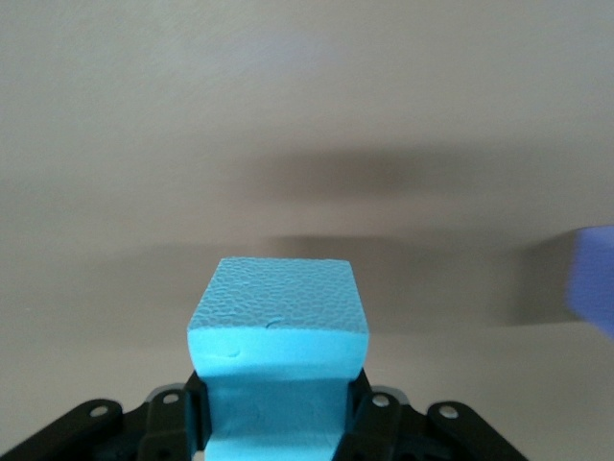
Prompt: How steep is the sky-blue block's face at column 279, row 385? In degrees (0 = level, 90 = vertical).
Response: 3°

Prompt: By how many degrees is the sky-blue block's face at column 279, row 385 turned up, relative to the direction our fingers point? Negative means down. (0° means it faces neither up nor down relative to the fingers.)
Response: -10

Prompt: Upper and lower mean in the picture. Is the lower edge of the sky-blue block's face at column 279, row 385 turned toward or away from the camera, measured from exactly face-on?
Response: away from the camera

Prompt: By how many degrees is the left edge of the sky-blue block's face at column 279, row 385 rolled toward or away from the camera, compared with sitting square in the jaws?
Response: 1° toward the camera

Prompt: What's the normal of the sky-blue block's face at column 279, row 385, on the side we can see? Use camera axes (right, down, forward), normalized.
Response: x=0.02, y=0.29, z=-0.96

